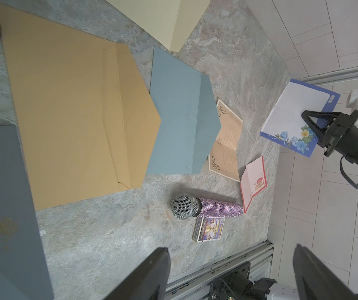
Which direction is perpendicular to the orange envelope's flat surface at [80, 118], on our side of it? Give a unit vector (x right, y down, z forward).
[0.54, 0.07, -0.84]
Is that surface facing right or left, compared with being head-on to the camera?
Right
